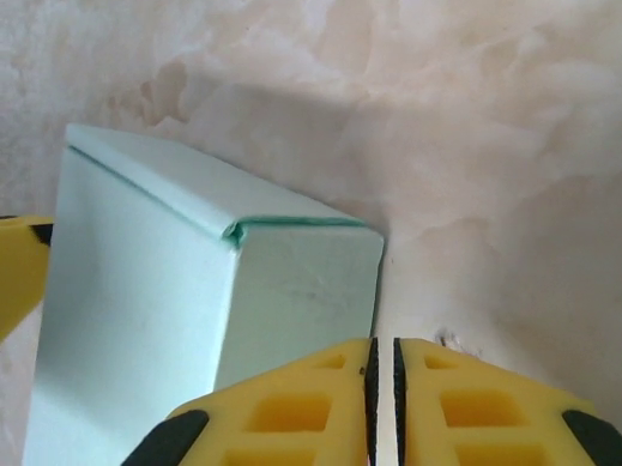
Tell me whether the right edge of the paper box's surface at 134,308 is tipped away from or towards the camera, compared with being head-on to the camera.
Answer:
towards
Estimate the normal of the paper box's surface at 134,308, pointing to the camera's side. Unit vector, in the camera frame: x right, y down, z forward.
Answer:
x=-0.73, y=0.05, z=-0.68
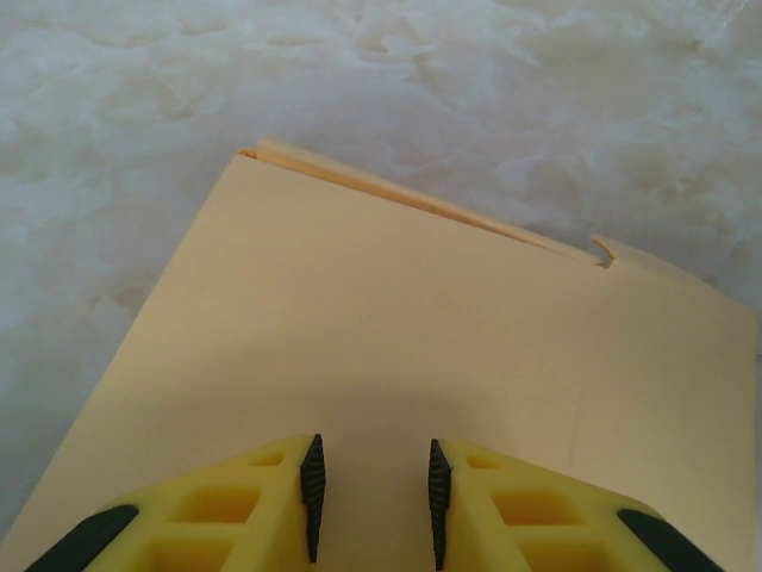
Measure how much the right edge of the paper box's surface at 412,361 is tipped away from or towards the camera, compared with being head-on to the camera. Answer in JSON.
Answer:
{"direction": "away", "degrees": 8}
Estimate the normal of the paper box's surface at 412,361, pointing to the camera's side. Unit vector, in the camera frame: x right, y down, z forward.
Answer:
x=0.07, y=-0.34, z=-0.94
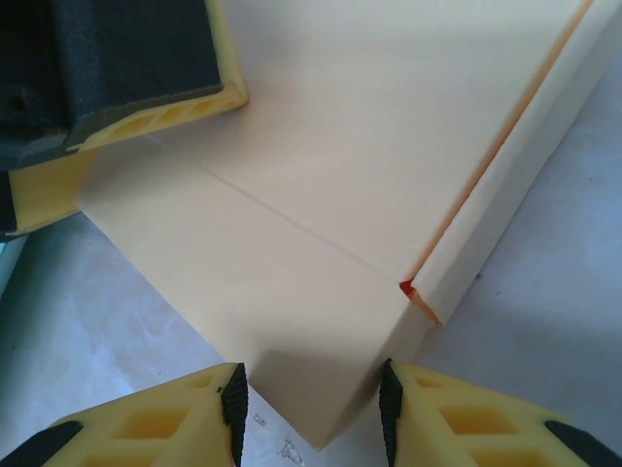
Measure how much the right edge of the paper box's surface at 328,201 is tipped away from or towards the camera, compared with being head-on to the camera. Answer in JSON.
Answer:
{"direction": "towards", "degrees": 25}
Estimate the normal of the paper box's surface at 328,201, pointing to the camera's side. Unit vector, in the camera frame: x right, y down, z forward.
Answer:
x=-0.45, y=-0.24, z=-0.86
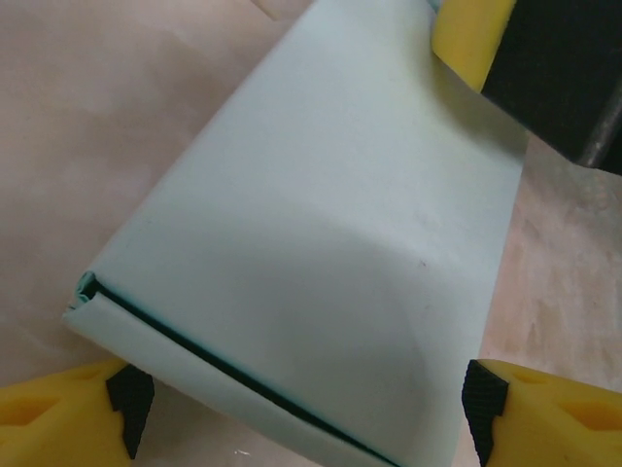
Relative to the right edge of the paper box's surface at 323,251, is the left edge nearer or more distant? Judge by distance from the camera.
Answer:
nearer
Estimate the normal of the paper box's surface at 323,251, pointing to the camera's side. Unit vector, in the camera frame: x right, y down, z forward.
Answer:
x=0.51, y=-0.22, z=-0.83
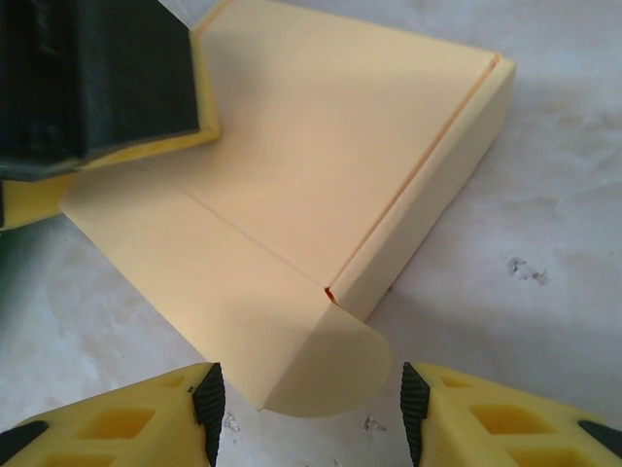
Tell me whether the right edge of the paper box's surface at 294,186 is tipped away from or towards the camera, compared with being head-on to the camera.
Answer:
towards
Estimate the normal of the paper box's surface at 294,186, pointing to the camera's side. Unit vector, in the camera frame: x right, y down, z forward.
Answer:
x=-0.31, y=-0.40, z=-0.86
